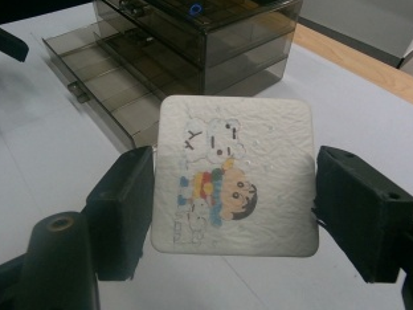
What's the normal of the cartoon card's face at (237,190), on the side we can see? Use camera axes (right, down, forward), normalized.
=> [0.03, -0.27, -0.96]
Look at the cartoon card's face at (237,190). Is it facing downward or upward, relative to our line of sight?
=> up
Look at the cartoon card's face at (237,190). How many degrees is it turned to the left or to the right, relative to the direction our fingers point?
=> right by 3 degrees
